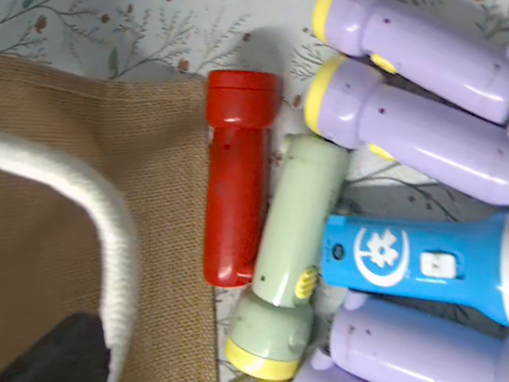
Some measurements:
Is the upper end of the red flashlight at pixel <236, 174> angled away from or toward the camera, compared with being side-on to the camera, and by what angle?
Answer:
6 deg toward.
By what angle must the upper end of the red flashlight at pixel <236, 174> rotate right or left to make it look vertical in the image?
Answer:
Turn it 4 deg left.
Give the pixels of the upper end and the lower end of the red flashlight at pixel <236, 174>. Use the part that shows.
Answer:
<243, 71> and <229, 287>
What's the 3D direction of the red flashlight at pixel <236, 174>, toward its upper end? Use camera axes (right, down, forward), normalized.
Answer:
[0.04, -0.99, -0.12]
